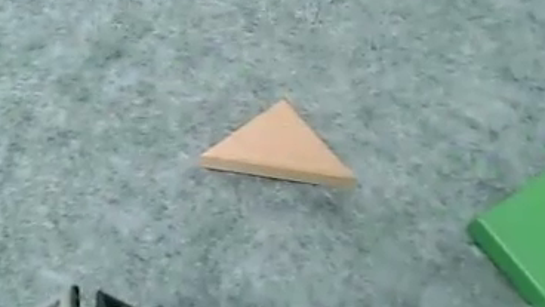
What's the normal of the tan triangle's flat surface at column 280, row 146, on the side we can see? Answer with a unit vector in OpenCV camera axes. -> (0.21, -0.51, -0.84)
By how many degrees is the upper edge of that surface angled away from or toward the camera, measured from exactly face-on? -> 32 deg away
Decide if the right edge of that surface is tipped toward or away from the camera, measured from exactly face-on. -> away
